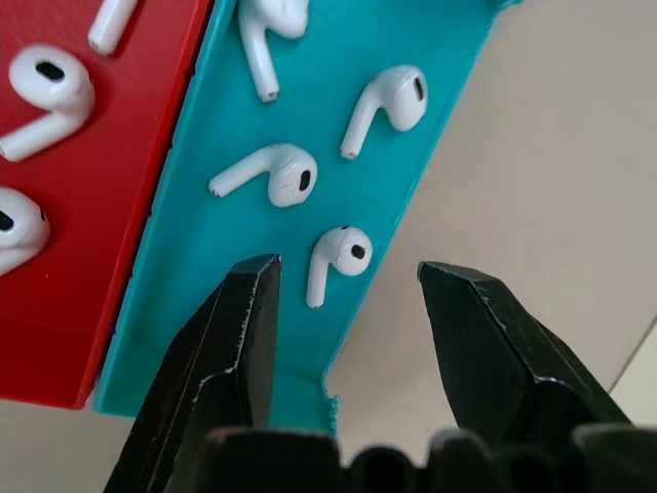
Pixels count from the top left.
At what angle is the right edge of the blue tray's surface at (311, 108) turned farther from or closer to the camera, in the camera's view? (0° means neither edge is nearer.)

farther from the camera by 12°

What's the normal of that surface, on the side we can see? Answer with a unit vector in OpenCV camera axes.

x=0.24, y=0.33, z=-0.91

